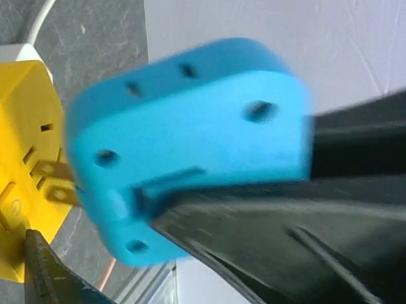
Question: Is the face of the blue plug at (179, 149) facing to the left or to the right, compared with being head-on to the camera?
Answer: right

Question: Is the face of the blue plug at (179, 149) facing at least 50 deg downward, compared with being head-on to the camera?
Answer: no

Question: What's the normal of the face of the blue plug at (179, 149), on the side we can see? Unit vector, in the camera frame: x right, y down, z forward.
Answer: x=0.24, y=0.61, z=-0.76

